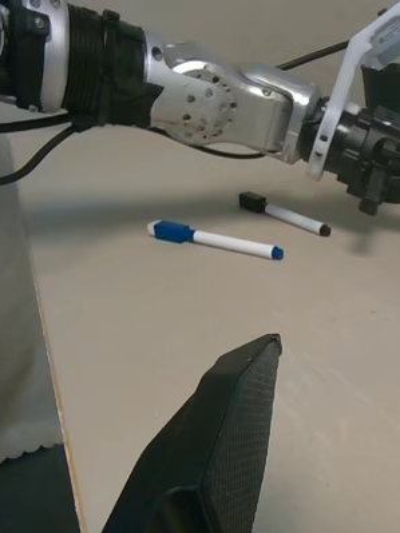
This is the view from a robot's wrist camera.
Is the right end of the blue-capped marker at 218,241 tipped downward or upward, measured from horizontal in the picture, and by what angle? Down by 11°
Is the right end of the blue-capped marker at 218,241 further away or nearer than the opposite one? Nearer
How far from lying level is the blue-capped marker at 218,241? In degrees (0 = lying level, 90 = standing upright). 1°
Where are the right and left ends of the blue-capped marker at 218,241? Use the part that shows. 284,254 and 148,227
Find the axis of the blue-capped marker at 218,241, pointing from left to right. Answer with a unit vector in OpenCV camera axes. x=0.82, y=0.18, z=-0.55
